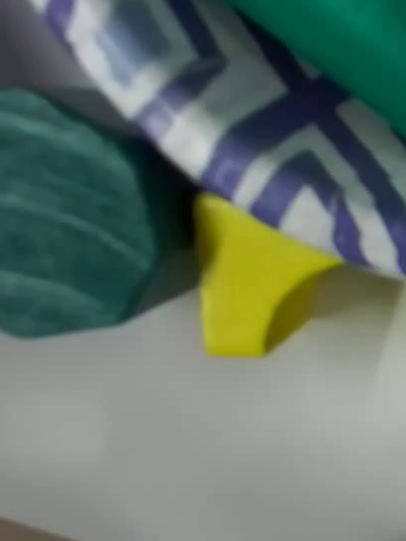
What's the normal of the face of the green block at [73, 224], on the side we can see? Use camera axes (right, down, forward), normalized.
x=-0.31, y=0.20, z=-0.93

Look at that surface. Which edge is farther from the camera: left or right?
Left.

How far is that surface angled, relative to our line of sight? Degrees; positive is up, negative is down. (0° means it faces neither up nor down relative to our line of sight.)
-10

